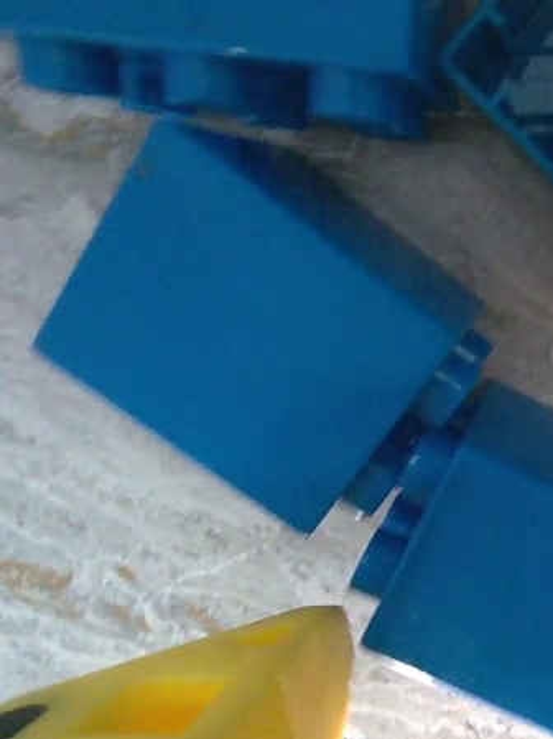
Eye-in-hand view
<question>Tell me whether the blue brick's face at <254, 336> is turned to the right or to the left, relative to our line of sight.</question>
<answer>Left.</answer>
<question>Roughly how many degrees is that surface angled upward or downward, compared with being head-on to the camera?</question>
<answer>Down by 9°.</answer>
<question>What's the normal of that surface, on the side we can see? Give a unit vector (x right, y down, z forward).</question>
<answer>[-0.38, 0.19, -0.91]</answer>
